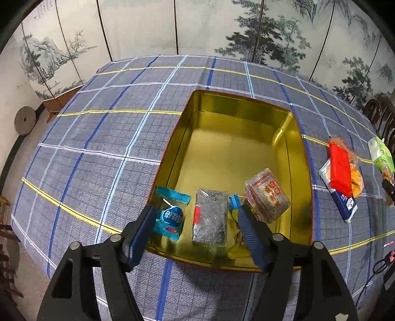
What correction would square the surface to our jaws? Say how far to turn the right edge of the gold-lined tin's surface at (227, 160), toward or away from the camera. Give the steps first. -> Normal (right, down, forward): x=0.00, y=-0.53, z=-0.85
Line between the fingertips: x=1.00, y=0.01, z=0.02
Result: Turn it 1 deg away from the camera
